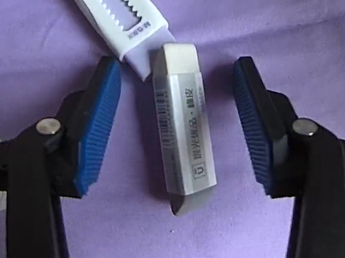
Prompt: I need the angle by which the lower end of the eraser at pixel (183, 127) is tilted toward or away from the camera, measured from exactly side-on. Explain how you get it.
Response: Ends: lower (195, 211); upper (171, 42)
Axis, upper to lower (right, down, forward): (0.13, 0.98, 0.11)
Result: 7° away from the camera.

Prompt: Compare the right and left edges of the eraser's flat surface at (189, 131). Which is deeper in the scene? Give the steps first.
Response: Normal (right, down, forward): (0.52, 0.03, -0.85)
Result: The right edge.

